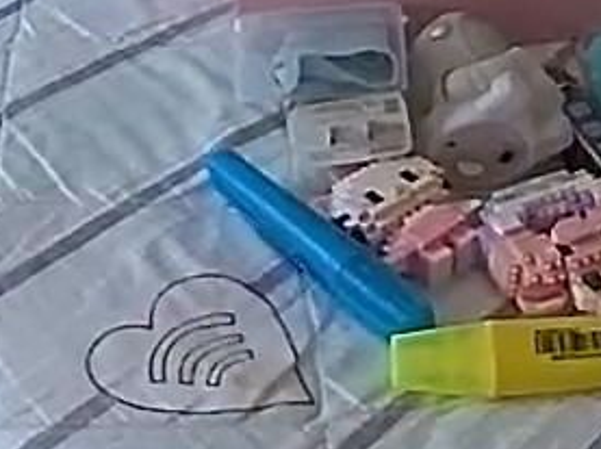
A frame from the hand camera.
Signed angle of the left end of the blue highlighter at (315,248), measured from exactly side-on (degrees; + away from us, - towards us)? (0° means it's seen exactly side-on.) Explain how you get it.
Ends: left (209,157); right (424,335)
Axis, right to left (right, down, forward): [-0.63, -0.56, 0.54]
Result: 32
